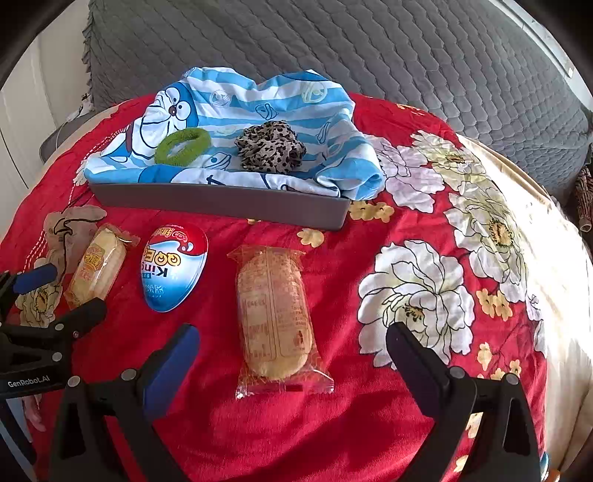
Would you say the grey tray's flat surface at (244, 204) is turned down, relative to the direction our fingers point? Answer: yes
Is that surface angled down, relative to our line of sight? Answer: yes
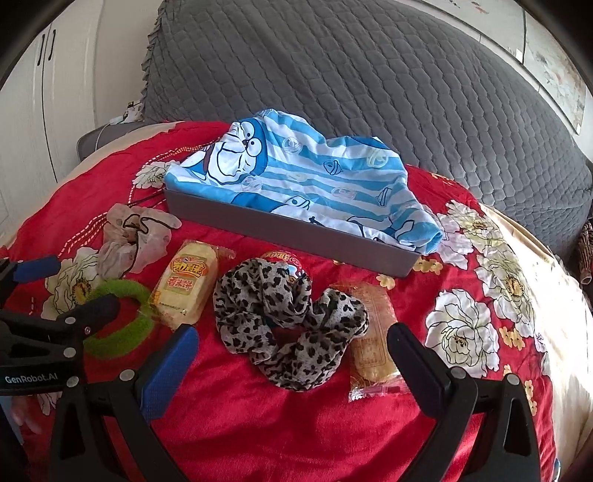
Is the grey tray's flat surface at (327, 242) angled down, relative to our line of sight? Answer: yes
